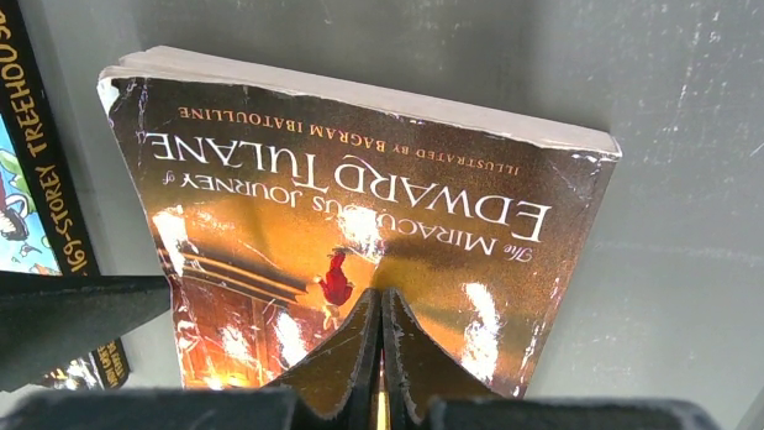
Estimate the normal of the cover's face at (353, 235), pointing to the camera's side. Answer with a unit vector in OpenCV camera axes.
[-0.25, 0.52, -0.82]
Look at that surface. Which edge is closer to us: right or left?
The right edge.
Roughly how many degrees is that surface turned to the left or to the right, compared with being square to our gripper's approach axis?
14 degrees to the left.
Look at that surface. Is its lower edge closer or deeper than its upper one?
Deeper.
